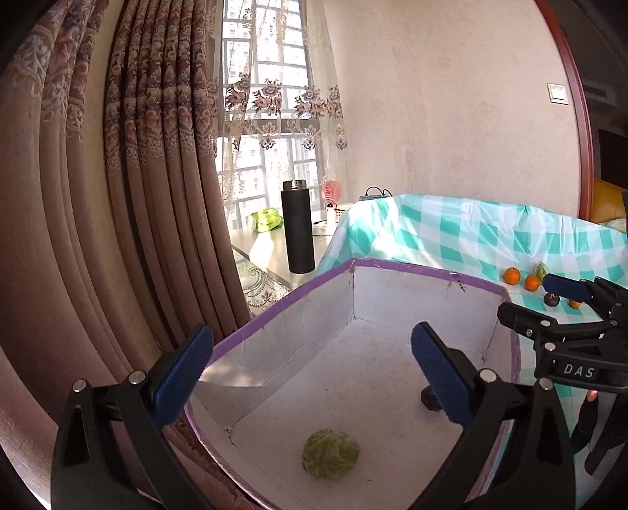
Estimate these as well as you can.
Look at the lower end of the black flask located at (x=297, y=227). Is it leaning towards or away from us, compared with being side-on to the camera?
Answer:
Away from us.
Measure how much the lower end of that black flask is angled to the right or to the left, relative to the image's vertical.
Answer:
6 deg to the right.
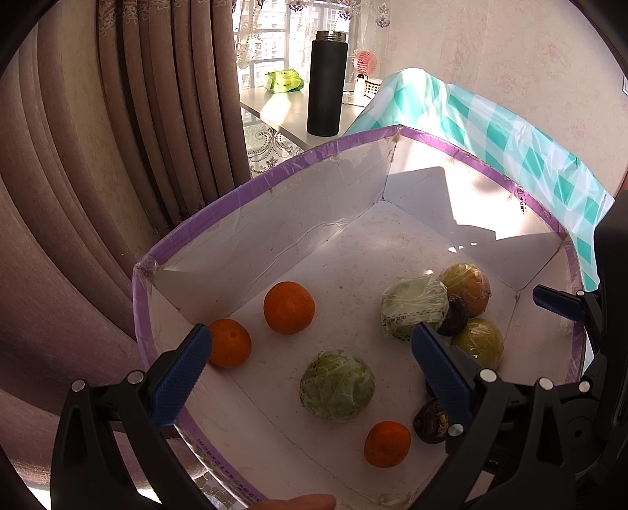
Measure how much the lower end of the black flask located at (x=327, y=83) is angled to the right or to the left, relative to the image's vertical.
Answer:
7 deg to the left.
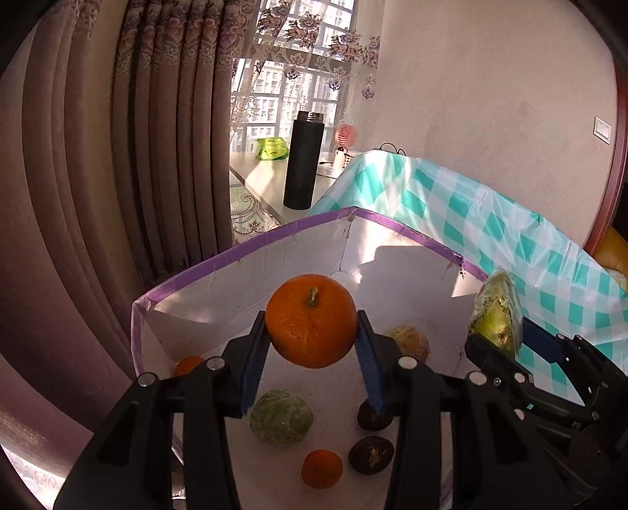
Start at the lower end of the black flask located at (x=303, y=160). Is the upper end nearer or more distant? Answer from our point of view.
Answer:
Nearer.
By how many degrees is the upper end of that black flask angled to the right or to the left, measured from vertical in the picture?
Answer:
9 deg to the right.
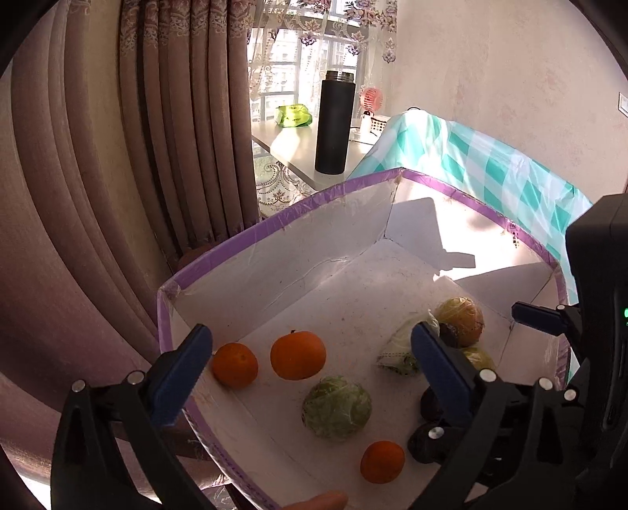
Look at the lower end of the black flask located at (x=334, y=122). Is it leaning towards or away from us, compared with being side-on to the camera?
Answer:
Away from us.
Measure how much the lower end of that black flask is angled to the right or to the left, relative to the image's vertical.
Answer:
8 deg to the left.
